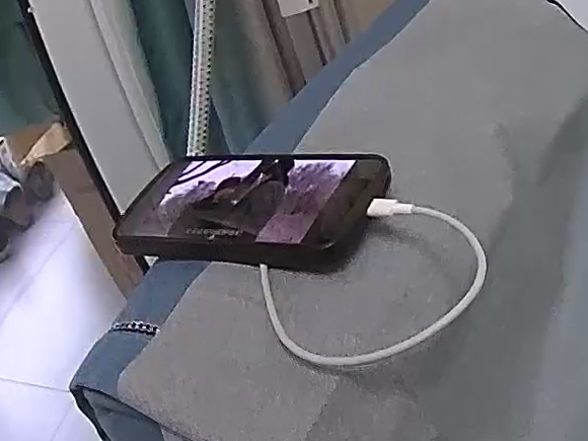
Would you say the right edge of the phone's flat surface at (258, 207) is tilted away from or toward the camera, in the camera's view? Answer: Toward the camera.
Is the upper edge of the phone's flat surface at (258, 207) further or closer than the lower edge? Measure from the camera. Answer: Further.
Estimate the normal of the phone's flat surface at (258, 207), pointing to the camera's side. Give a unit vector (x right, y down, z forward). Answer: [-0.32, -0.78, -0.54]
